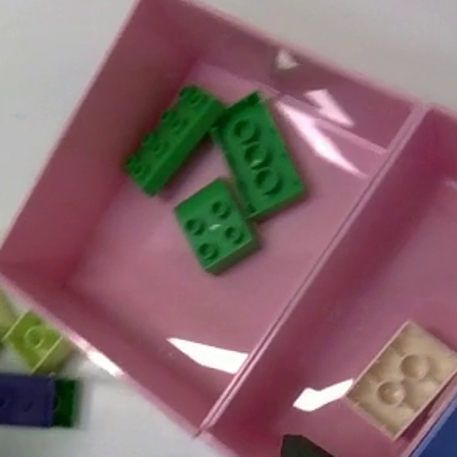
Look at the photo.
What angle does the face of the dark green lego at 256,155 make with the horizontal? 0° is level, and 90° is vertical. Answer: 4°.
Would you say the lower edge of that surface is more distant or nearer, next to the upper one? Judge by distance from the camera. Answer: Nearer.
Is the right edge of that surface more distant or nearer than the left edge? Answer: Nearer.
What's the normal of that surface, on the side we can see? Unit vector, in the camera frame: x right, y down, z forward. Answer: [-0.35, -0.21, -0.91]
